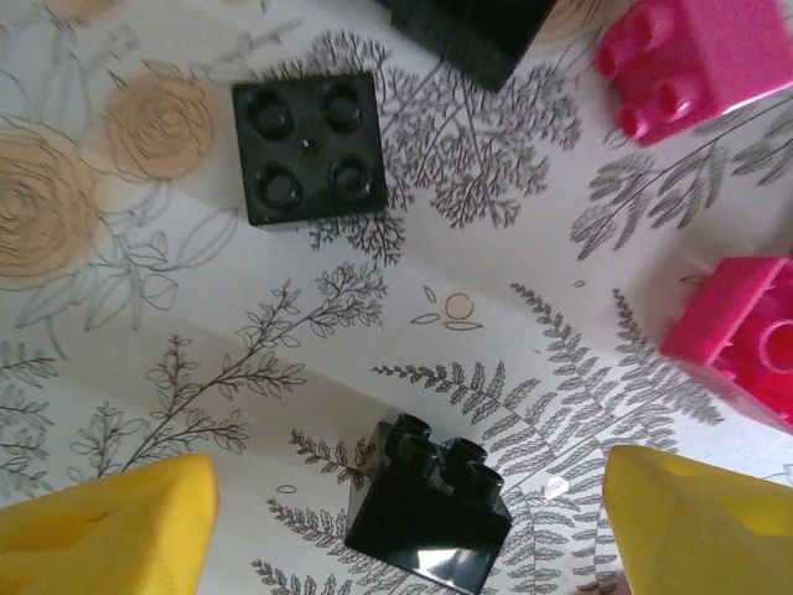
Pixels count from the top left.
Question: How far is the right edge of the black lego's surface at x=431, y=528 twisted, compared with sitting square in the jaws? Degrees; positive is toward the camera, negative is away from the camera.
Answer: -3

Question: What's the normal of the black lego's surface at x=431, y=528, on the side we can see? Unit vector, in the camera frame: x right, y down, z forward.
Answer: [0.03, 0.02, -1.00]

